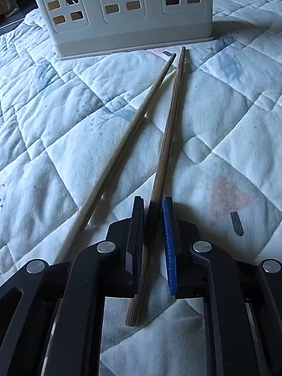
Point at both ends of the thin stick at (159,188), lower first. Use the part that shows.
(131,326) and (183,47)
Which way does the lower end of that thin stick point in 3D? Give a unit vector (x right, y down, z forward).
(-0.20, 0.90, -0.39)
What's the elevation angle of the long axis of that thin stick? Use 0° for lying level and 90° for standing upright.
0°.
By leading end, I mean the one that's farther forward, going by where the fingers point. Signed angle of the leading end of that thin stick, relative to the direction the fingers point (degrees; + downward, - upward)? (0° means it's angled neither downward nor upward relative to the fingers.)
-41
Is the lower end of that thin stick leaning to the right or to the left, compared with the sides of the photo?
Left.
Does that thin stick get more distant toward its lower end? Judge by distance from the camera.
No.
